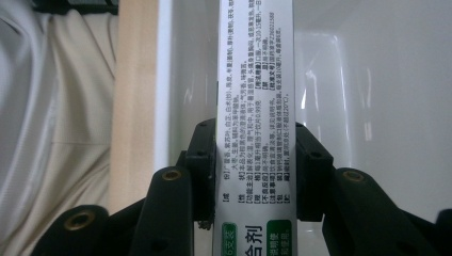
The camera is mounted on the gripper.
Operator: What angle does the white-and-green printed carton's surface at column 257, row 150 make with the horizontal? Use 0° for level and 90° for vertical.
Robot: 4 degrees
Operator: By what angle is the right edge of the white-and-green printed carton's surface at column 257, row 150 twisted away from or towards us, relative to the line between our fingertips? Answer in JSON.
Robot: {"direction": "towards", "degrees": 2}
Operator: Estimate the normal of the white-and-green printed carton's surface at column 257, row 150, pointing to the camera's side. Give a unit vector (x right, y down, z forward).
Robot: x=-0.02, y=-0.20, z=-0.98
